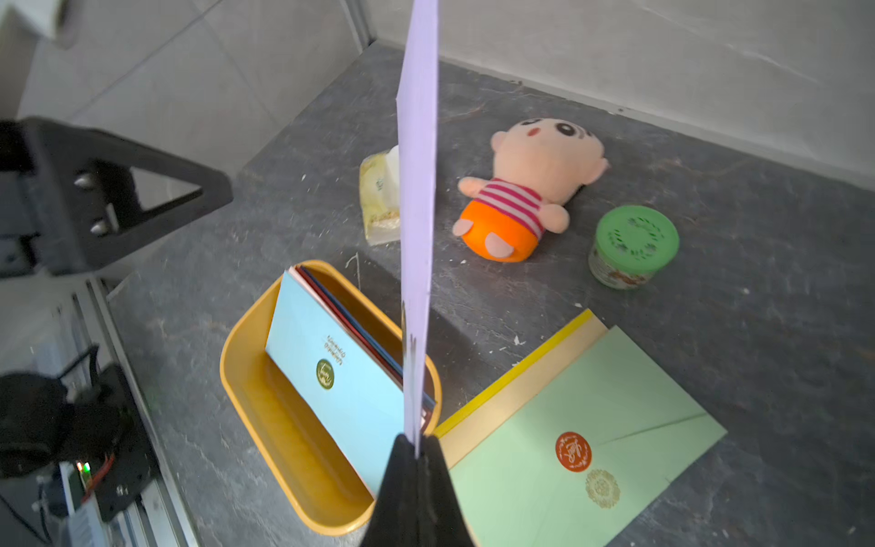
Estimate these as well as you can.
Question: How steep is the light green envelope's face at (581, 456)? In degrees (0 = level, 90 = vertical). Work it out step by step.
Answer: Normal (right, down, forward): x=-0.19, y=-0.42, z=-0.88
Up: x=-0.21, y=-0.44, z=-0.87
Result: 1 degree

